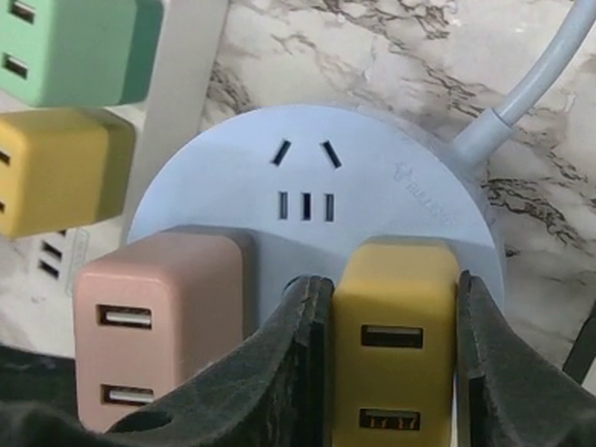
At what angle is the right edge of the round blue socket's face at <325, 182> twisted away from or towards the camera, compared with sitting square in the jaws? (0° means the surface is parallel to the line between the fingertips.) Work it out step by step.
Normal (right, down, forward): [-0.30, 0.20, -0.93]
Line between the fingertips: [0.98, -0.01, -0.19]
Result: 7 degrees towards

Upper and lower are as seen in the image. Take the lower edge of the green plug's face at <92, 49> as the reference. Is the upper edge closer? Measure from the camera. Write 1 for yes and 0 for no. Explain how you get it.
Normal (right, down, forward): [0.79, 0.40, -0.46]
Result: 1

